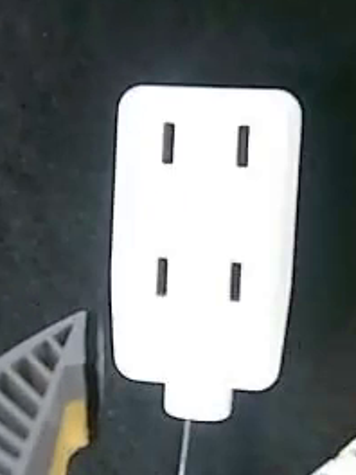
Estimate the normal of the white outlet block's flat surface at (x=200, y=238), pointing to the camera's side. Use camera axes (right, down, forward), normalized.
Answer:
x=0.07, y=0.13, z=-0.99
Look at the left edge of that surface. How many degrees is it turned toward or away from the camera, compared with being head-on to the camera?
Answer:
toward by 5 degrees
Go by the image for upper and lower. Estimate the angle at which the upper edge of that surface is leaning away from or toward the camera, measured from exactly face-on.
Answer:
toward by 7 degrees
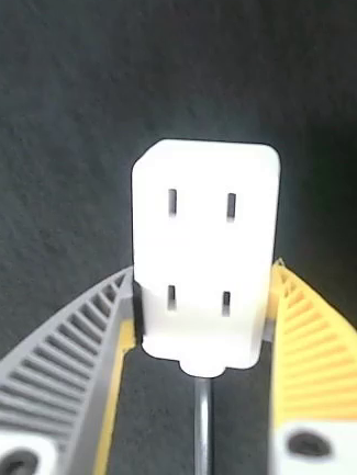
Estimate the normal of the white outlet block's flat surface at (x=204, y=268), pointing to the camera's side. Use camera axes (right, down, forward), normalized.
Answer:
x=-0.22, y=0.30, z=-0.93
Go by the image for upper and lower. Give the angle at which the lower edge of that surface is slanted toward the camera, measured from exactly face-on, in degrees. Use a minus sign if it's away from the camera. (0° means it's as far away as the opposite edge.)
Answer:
-22
